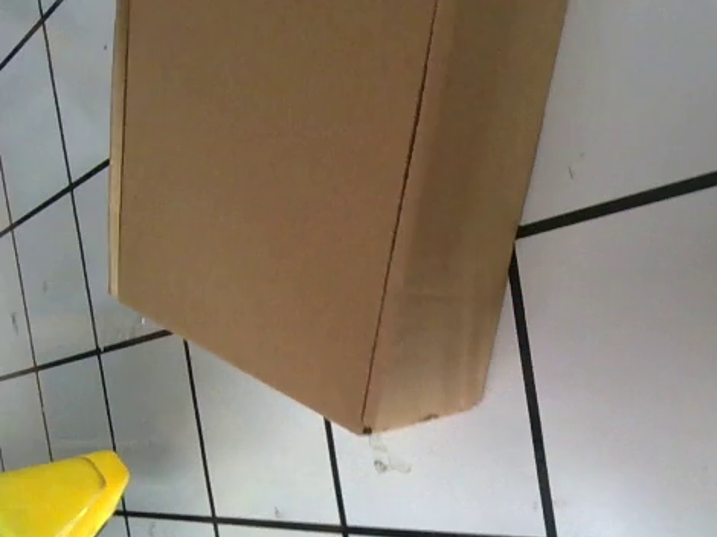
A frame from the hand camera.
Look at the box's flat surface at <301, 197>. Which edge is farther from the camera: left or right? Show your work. Normal (right, down, forward): x=-0.72, y=-0.03, z=-0.70
Result: left
